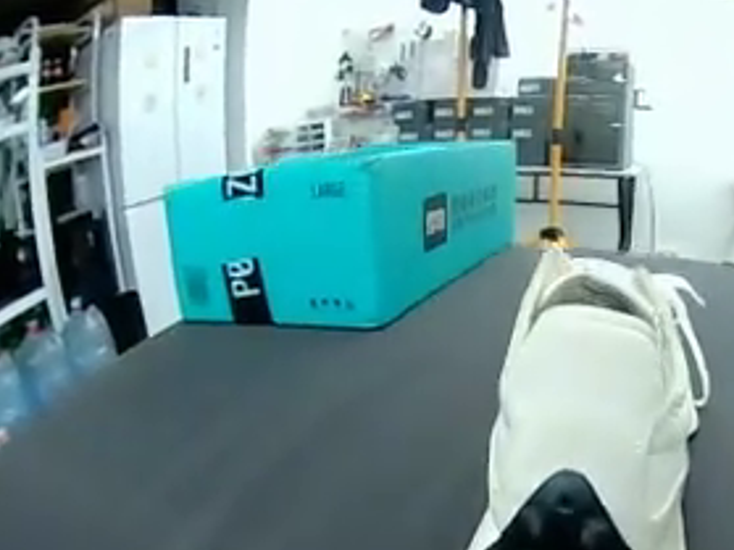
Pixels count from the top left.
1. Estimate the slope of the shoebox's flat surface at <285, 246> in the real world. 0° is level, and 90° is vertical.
89 degrees
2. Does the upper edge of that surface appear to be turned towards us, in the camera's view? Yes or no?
yes
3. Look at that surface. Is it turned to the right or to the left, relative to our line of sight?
left
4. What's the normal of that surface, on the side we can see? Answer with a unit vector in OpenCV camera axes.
x=-0.50, y=0.27, z=-0.82
